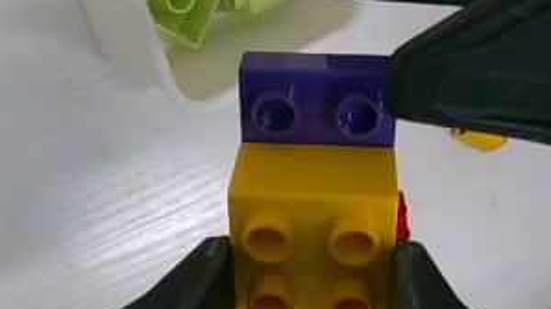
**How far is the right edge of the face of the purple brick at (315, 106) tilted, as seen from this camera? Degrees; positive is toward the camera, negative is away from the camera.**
4

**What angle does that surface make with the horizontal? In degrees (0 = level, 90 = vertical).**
45°

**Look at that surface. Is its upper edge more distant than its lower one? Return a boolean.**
false

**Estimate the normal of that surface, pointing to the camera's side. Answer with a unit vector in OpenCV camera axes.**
x=-0.12, y=0.35, z=-0.93

